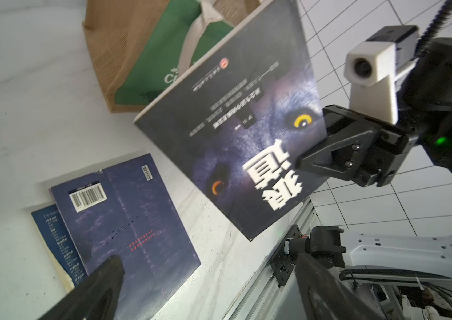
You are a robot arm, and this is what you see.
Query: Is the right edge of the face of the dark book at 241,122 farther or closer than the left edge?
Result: Farther.
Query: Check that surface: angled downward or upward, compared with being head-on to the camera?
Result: Downward.
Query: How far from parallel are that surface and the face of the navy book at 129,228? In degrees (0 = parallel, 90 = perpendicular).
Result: 52°.
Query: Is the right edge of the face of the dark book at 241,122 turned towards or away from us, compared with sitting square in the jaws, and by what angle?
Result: 14° away from us.
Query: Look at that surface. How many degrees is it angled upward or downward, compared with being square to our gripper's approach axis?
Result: 2° downward.
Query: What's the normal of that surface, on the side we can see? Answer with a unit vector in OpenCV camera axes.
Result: x=0.35, y=0.47, z=-0.81
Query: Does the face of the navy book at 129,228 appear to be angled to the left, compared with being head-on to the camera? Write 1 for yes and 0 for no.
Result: 0
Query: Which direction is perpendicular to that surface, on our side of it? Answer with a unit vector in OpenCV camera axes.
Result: x=0.70, y=-0.32, z=-0.64
